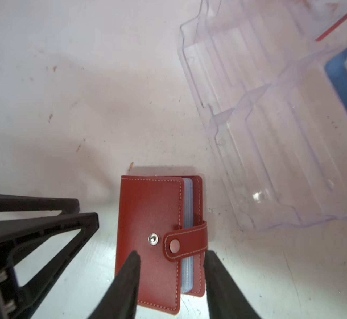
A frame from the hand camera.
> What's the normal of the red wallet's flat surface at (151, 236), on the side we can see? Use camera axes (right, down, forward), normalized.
x=-0.29, y=-0.16, z=-0.94
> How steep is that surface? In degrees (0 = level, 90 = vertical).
10°
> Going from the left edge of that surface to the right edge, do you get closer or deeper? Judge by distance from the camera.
closer
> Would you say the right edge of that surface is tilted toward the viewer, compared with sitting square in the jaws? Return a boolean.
true
